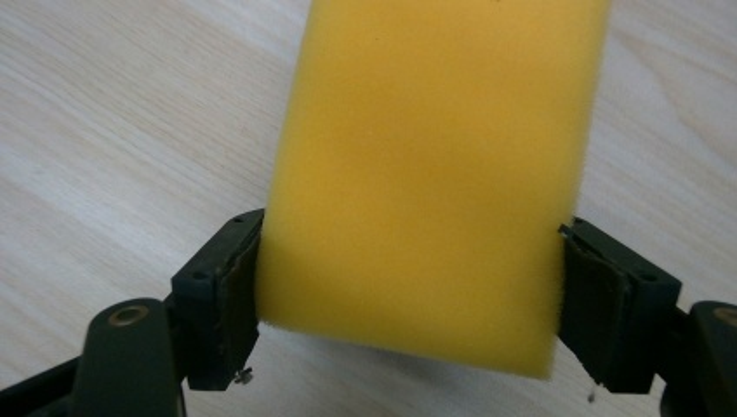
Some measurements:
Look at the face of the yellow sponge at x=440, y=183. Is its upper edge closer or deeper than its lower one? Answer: deeper
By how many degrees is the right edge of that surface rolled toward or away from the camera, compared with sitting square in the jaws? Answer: 1 degree toward the camera
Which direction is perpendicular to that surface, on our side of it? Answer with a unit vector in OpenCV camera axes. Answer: x=-0.01, y=-0.08, z=-1.00
